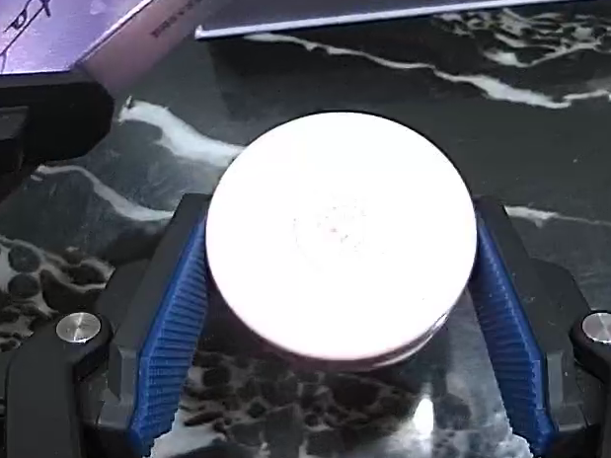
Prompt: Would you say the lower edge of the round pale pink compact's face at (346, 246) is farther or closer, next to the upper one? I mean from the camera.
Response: closer

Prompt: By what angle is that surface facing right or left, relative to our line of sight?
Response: 2° left

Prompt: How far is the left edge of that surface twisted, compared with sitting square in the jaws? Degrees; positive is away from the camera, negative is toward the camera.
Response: 3

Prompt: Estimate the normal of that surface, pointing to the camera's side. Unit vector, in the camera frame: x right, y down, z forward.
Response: (-0.10, -0.34, -0.94)

